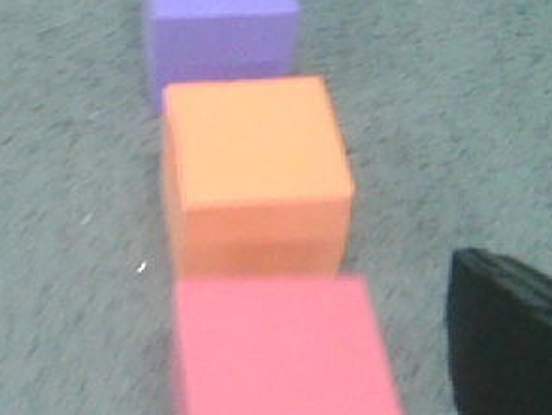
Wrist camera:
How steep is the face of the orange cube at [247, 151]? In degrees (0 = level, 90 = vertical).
0°.

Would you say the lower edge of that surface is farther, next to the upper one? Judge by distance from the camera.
No.

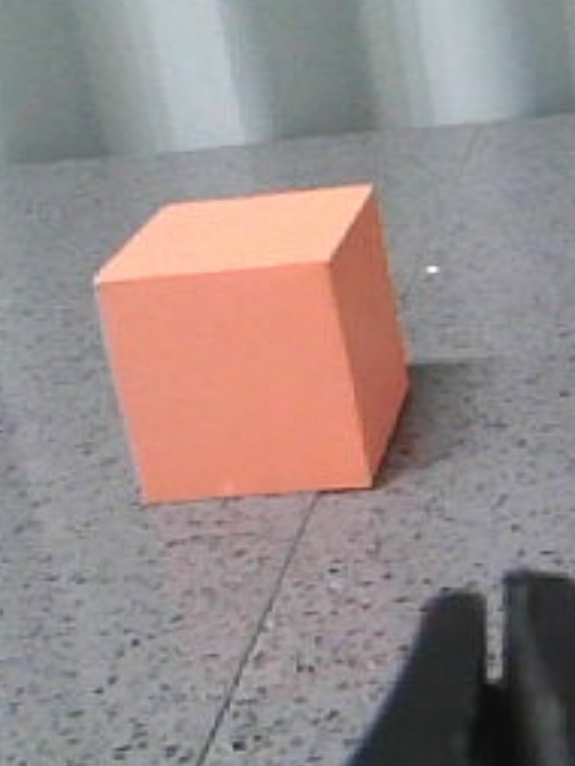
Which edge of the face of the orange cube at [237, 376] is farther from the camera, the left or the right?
Left.

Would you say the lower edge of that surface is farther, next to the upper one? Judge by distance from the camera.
Yes.

